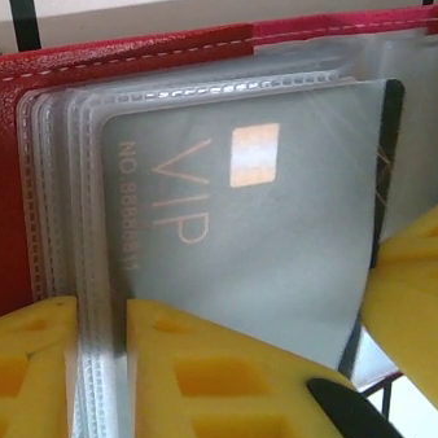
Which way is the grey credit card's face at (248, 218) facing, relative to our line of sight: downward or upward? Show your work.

Normal (right, down, forward): [0.52, 0.43, -0.74]
Result: Downward.

